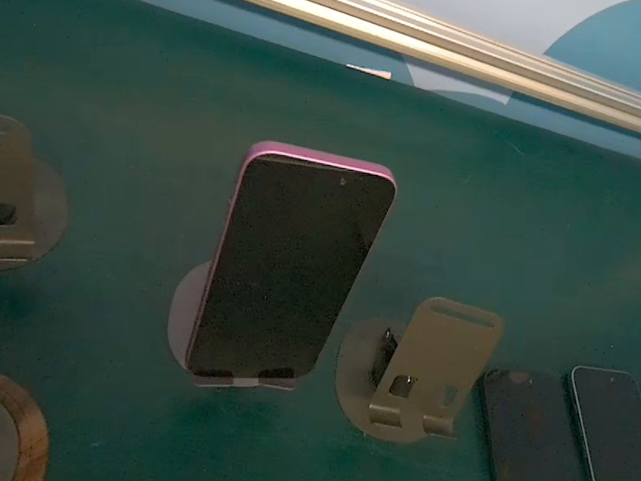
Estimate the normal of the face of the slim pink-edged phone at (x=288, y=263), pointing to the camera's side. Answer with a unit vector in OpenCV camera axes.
(0.10, 0.69, -0.72)
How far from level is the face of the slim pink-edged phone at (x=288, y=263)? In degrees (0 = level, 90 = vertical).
76 deg.
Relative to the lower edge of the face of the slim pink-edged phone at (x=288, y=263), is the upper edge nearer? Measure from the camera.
Yes.
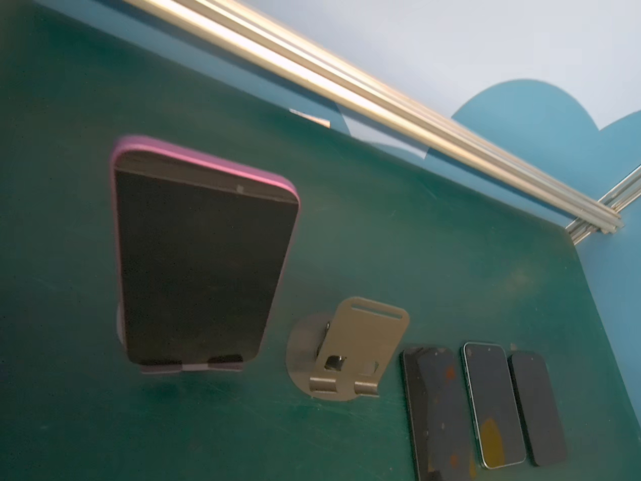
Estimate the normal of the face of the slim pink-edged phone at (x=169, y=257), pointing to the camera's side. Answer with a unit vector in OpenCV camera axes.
(0.09, 0.62, -0.78)
